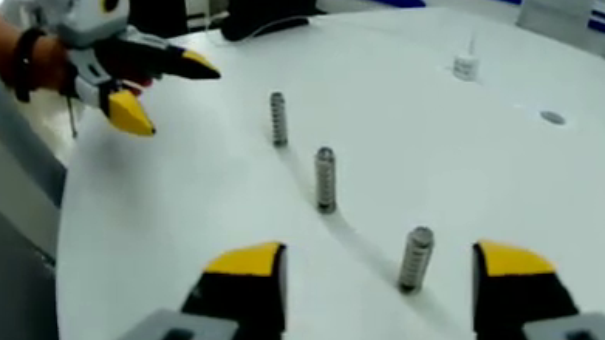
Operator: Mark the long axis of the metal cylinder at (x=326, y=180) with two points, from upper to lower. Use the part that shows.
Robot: (x=325, y=147) and (x=327, y=212)
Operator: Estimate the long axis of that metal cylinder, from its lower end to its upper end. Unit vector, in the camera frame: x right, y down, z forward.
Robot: (-0.05, -0.78, -0.63)
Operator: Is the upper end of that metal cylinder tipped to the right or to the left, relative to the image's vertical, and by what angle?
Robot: 2° left
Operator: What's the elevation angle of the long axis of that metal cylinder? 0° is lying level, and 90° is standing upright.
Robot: 90°
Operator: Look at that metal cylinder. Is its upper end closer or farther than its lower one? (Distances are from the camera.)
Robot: closer
